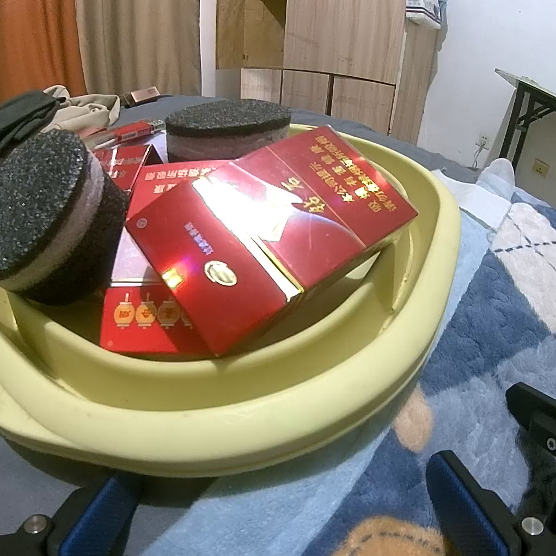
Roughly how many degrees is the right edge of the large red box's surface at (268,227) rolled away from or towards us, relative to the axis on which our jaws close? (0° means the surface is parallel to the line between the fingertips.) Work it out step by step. Normal (right, down, forward): (0.06, -0.36, -0.93)
Line between the fingertips: (1.00, 0.01, -0.01)
Result: 3 degrees away
